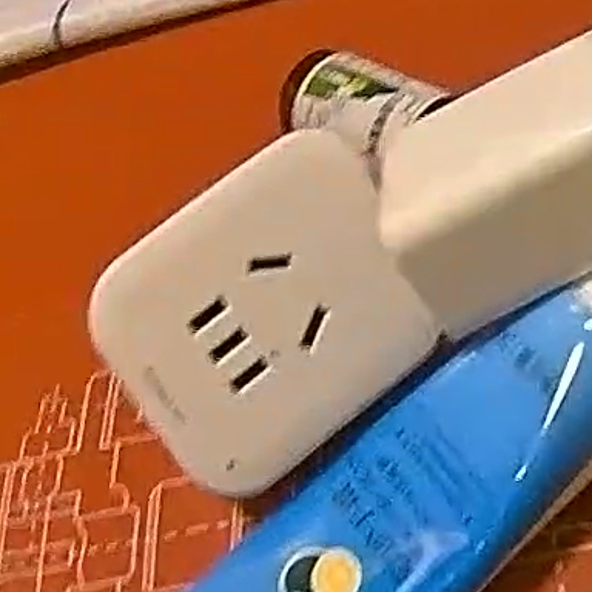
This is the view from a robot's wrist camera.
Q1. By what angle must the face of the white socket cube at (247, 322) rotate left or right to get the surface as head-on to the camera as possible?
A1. Turn it 2 degrees left

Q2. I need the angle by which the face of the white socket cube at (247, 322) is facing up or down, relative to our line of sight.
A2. 1 degree up

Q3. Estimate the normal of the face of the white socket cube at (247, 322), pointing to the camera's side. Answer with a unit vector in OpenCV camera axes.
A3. (0.08, -0.05, -1.00)

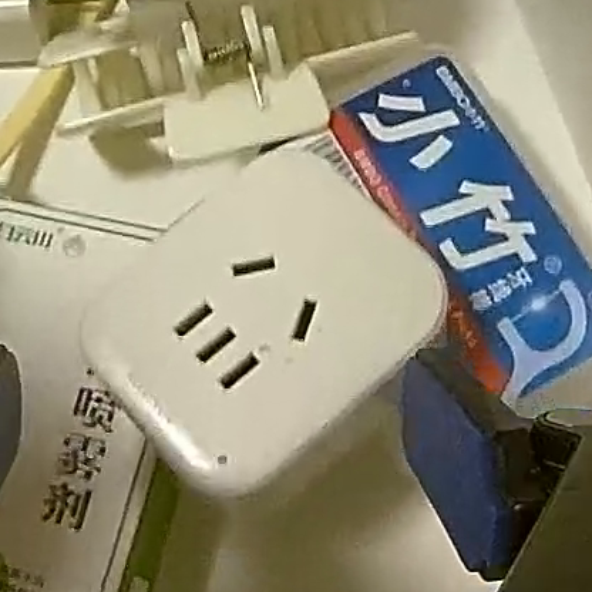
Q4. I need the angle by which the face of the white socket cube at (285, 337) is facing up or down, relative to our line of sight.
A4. 17 degrees up

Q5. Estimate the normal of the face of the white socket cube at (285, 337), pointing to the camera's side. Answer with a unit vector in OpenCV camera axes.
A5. (-0.10, -0.33, -0.94)

